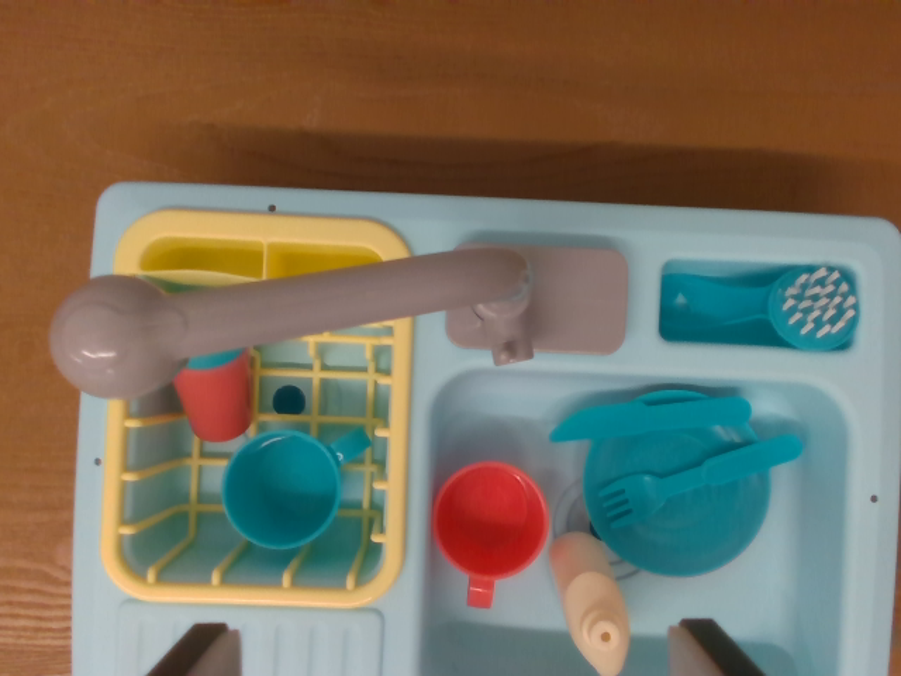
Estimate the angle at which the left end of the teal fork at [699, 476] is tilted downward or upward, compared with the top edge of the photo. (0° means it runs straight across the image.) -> 18 degrees down
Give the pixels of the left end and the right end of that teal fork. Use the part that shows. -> [603, 508] and [801, 442]
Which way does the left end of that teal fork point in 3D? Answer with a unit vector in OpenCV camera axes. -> (-0.93, 0.35, 0.12)
